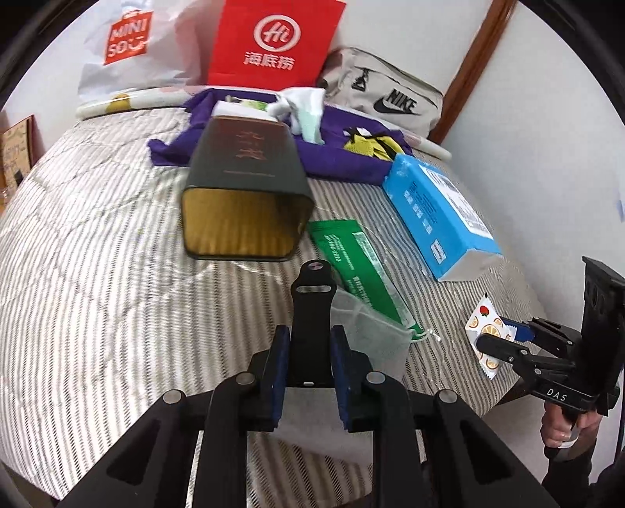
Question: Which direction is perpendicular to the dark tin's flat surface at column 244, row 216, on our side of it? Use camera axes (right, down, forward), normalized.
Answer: (0.19, 0.78, -0.59)

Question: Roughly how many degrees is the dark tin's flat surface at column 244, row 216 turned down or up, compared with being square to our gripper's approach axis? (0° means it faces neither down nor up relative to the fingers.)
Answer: 41° down

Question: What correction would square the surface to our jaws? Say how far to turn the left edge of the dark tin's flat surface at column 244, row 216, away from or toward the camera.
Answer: Turn it 10° away from the camera

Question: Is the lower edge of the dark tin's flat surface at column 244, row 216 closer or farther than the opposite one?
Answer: Farther

